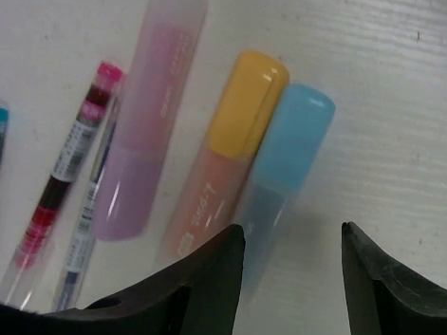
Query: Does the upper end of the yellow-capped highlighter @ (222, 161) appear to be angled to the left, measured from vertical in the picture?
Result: no
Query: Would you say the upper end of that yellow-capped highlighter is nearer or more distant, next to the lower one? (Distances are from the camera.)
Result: nearer
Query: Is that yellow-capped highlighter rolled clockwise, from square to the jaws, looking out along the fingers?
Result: yes
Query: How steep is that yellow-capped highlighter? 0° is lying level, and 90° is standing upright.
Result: 7 degrees
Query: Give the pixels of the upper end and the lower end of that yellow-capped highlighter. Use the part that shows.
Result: (271, 57) and (173, 268)
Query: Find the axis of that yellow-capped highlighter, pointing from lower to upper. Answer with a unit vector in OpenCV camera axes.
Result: [0.39, -0.84, -0.38]
